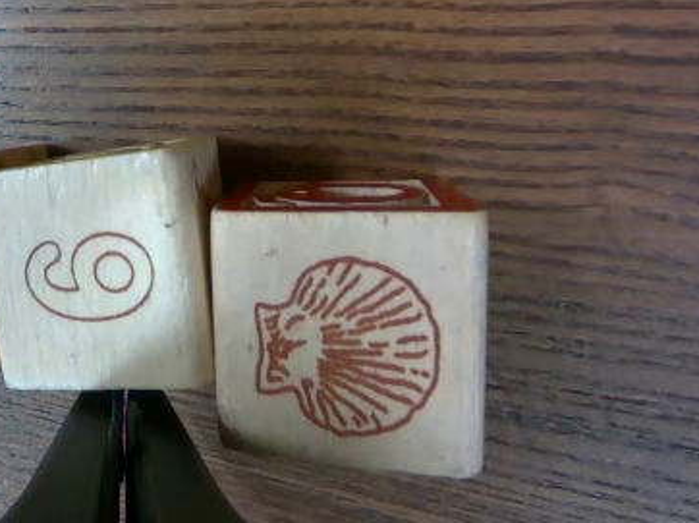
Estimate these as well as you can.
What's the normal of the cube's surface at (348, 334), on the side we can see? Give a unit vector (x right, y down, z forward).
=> x=0.02, y=0.26, z=-0.96
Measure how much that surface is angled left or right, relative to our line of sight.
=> right by 1 deg
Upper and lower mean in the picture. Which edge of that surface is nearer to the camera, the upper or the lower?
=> the upper edge
